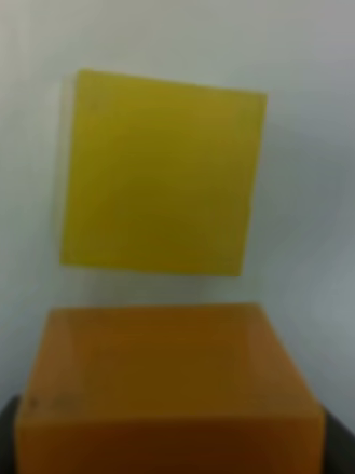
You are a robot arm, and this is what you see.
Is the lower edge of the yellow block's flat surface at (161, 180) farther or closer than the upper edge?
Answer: Farther.
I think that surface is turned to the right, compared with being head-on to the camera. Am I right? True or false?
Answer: True.
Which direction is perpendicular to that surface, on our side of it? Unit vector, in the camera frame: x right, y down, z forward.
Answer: (0.25, 0.23, -0.94)
